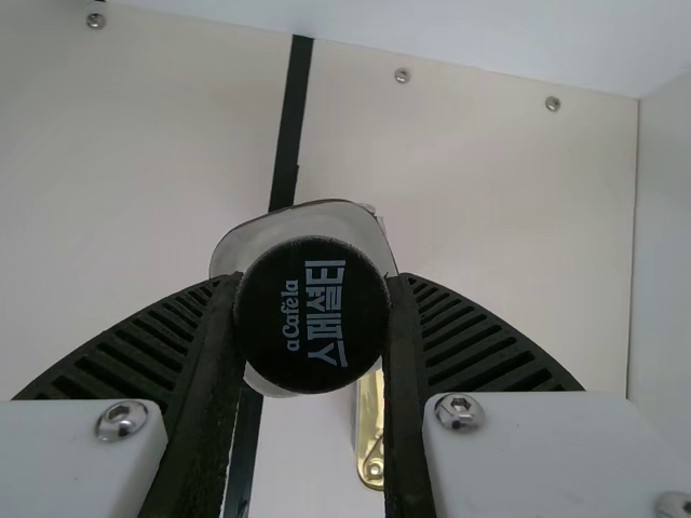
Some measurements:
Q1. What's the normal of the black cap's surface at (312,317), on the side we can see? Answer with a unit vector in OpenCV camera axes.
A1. [0.02, 0.13, -0.99]

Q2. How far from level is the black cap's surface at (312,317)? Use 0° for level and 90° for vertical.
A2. 15 degrees

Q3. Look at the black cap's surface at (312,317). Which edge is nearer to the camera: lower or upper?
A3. Upper

